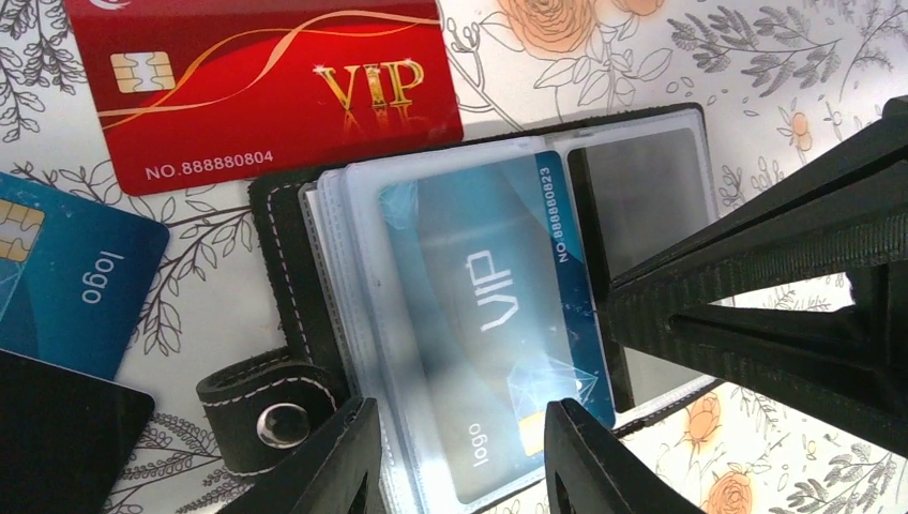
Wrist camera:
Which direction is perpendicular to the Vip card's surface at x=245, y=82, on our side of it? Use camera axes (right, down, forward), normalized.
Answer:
(0.41, 0.00, -0.91)
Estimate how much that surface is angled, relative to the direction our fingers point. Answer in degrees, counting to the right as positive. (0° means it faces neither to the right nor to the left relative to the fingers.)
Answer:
28
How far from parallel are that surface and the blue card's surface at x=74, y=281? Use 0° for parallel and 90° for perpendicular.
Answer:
0°
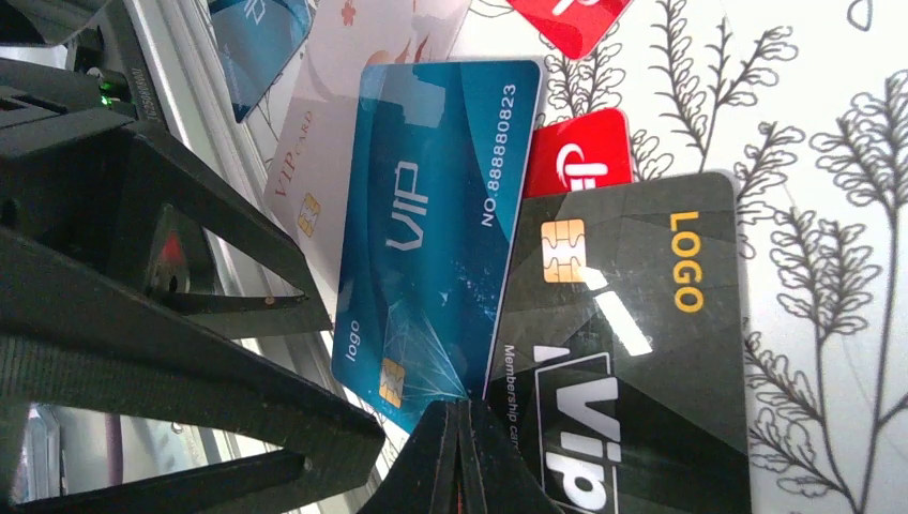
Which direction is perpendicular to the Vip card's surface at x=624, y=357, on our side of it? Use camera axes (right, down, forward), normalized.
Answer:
(-0.65, 0.04, -0.76)
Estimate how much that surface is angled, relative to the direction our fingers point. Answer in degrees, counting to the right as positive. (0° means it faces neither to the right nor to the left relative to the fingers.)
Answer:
-41
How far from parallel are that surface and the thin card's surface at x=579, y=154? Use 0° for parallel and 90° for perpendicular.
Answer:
1°
